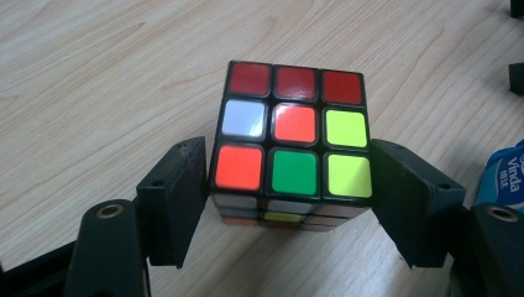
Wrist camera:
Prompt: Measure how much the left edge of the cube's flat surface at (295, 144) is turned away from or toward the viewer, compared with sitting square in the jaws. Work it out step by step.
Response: Normal (right, down, forward): [0.08, -0.37, -0.93]
Line between the fingertips: [1.00, 0.00, 0.00]
Result: 4 degrees toward

